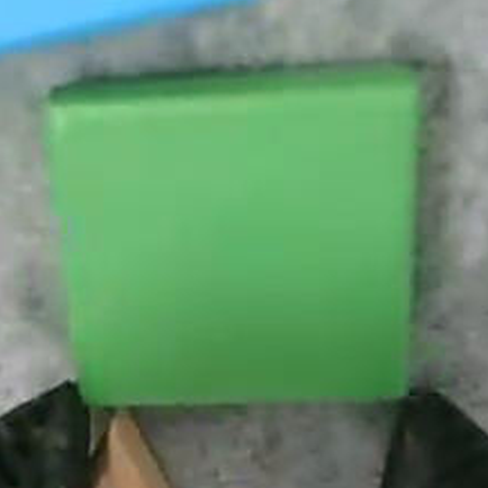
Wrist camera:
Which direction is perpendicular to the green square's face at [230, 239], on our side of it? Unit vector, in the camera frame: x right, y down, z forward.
x=0.01, y=0.47, z=-0.88
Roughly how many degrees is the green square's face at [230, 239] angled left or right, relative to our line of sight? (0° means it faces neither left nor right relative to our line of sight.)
0 degrees
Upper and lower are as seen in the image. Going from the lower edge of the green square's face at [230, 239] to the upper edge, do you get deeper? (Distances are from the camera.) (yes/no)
No
